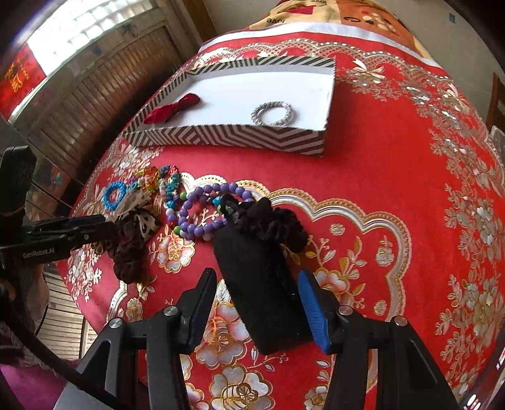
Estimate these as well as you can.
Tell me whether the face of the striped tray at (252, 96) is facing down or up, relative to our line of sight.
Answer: up
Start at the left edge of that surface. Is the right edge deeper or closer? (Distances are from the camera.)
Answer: closer
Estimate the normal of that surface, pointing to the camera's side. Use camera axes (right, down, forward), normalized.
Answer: (-0.24, -0.47, -0.85)
